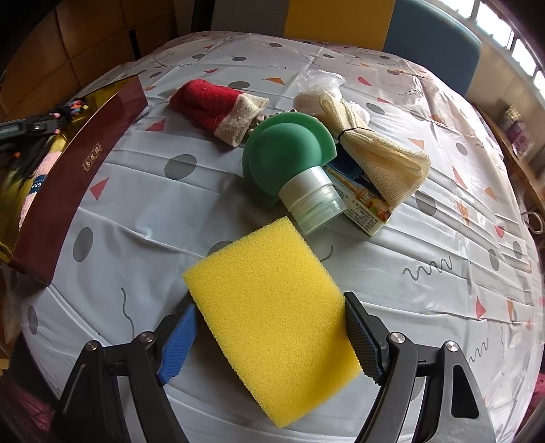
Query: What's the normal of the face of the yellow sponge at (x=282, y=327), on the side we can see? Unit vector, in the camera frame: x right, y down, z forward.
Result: (0.10, -0.46, -0.88)
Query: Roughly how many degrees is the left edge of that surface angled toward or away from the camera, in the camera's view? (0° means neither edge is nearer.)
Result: Toward by 8°.
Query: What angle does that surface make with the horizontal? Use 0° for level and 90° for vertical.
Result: 2°.
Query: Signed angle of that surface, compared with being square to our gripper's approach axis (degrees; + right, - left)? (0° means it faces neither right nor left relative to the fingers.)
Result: 6
